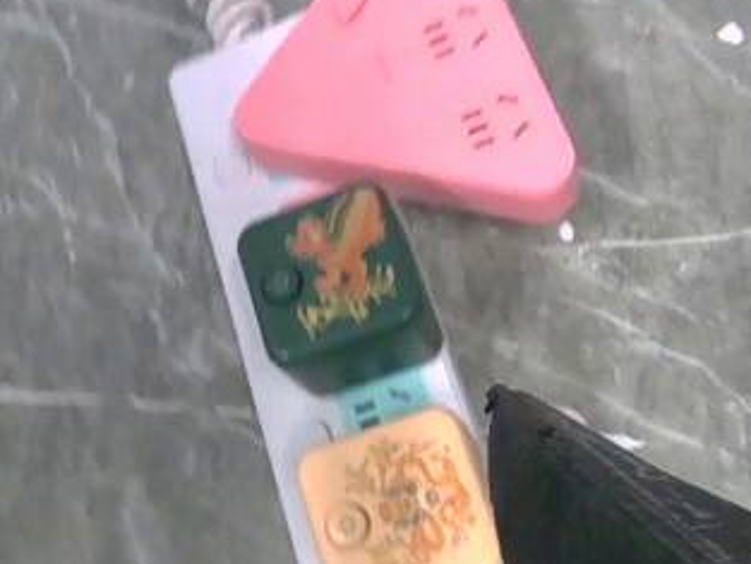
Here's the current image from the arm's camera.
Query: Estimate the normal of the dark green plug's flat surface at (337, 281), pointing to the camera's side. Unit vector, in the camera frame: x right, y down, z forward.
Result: x=-0.21, y=-0.30, z=-0.93
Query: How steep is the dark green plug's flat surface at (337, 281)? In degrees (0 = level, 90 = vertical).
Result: 0°
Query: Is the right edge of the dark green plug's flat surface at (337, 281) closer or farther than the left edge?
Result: Closer
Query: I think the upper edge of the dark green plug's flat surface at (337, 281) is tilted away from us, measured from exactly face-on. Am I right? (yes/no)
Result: Yes
